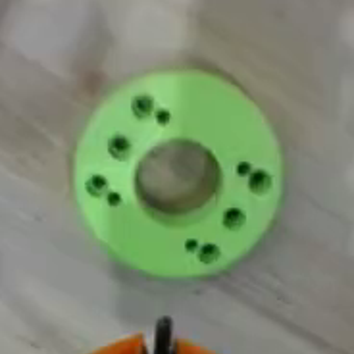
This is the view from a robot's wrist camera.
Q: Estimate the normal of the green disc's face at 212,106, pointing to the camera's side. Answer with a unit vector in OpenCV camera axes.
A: x=0.03, y=0.26, z=-0.97
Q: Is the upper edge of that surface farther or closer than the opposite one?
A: closer
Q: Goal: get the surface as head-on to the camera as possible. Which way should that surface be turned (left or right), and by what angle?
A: turn it 4° left
